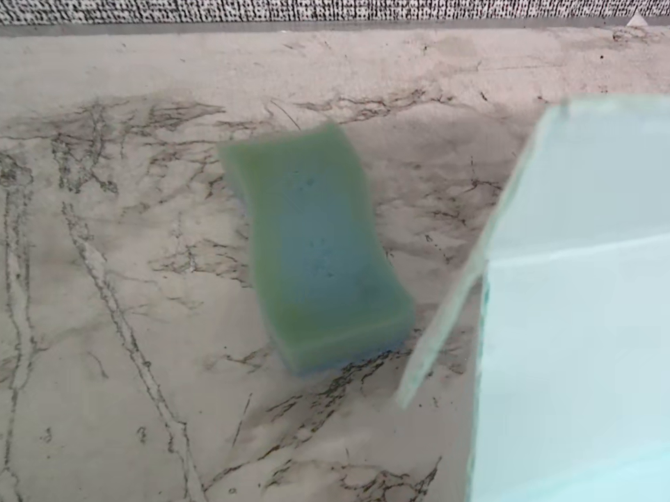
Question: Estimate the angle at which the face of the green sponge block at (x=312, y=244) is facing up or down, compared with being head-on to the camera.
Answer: up by 32 deg

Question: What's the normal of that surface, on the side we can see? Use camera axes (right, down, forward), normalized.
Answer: x=-0.04, y=-0.52, z=-0.85

